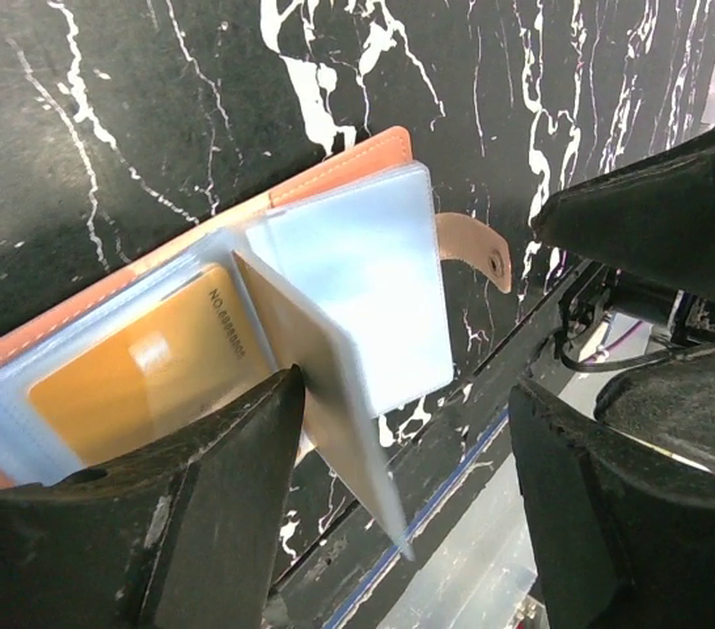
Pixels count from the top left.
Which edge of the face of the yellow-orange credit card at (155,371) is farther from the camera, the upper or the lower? The lower edge.
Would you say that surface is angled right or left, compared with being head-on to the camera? Right.
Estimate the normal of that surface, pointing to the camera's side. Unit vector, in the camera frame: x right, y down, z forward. x=0.72, y=0.29, z=-0.63
